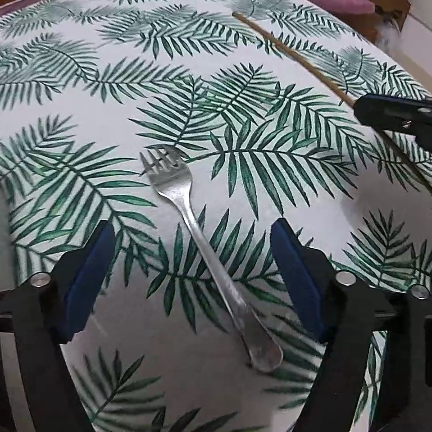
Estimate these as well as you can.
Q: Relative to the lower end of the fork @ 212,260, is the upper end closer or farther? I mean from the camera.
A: Farther
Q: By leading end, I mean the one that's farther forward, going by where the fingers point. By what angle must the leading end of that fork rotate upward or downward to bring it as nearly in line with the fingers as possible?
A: Turn it 36° down
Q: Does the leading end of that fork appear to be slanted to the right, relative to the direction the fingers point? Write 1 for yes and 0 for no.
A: 0
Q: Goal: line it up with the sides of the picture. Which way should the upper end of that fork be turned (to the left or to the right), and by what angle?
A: Turn it 28° right
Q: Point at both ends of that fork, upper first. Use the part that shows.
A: 154,146 and 274,370
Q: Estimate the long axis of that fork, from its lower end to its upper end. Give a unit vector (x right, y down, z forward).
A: [-0.46, -0.82, 0.34]
